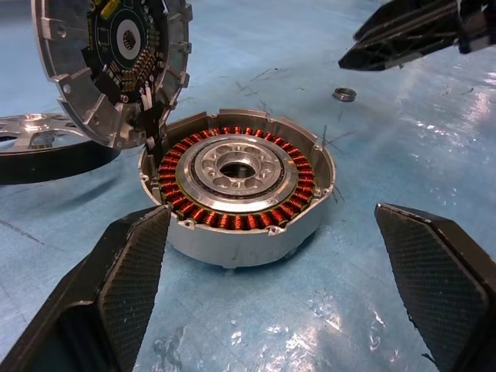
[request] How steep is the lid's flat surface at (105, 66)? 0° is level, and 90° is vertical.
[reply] 85 degrees
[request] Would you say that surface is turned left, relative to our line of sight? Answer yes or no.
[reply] No
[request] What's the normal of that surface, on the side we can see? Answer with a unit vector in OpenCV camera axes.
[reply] (0.89, 0.28, -0.36)
